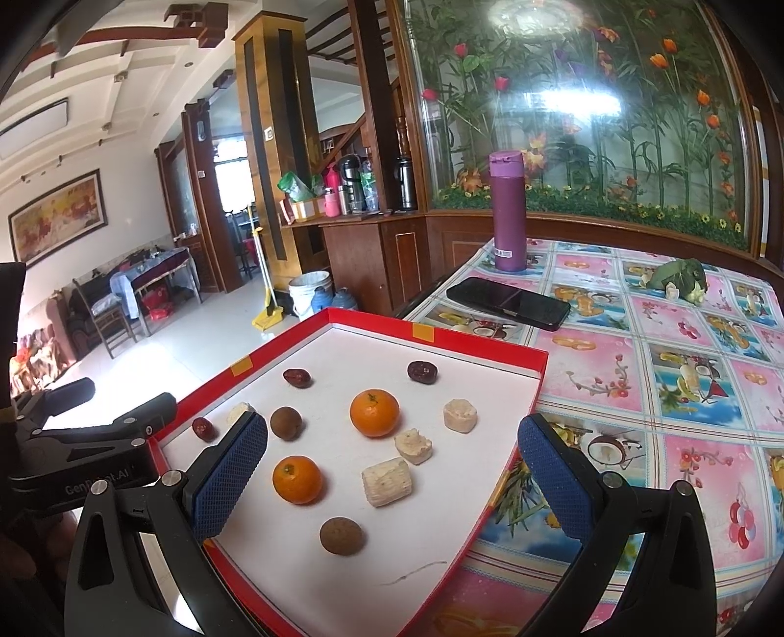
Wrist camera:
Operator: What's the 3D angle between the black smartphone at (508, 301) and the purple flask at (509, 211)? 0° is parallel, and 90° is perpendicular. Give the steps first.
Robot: Ends: right (567, 320); left (448, 284)
Axis, left to right (right, down, forward): [0.69, 0.28, -0.66]
Other ends: upper (505, 150); lower (510, 271)
Other axis, lower to upper: [-0.12, -0.89, -0.43]
Result: 87°
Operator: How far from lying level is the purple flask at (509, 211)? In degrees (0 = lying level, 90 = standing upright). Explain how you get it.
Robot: Ends: upper (505, 150); lower (510, 271)
Axis, lower to upper (right, down, forward): [-0.12, -0.89, -0.43]
Up: [-0.12, -0.89, -0.44]
Result: 89°
